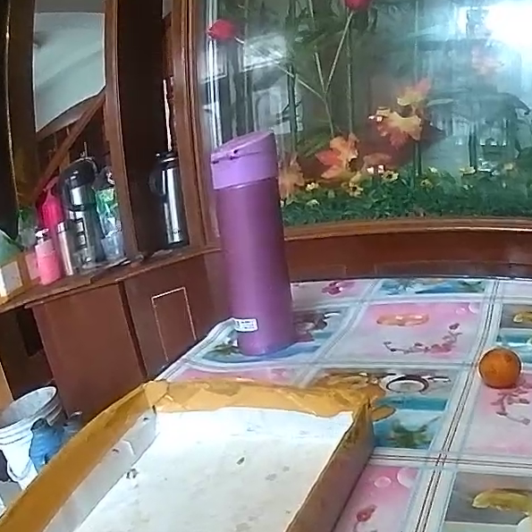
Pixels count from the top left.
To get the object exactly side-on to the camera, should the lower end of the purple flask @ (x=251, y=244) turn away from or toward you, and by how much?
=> Turn it 8° toward me.
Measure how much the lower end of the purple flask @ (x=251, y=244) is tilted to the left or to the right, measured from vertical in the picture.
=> 5° to the right.
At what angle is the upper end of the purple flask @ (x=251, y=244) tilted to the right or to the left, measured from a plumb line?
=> 2° to the right.
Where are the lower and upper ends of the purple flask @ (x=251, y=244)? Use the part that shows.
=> (x=264, y=354) and (x=244, y=134)
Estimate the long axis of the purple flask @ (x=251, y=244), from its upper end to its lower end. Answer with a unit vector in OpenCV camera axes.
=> [0.13, 0.98, 0.17]
